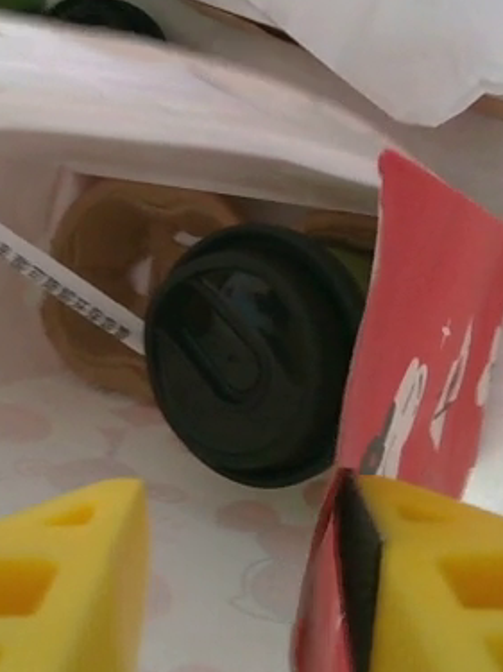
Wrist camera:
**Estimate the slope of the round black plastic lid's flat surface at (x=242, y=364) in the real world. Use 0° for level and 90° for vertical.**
4 degrees

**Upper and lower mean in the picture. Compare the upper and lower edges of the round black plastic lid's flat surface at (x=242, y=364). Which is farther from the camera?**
the lower edge

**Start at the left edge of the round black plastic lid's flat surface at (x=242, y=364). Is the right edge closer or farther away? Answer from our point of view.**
closer

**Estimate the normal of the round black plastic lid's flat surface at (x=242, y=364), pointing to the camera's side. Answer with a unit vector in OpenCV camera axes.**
[-0.45, 0.16, -0.88]

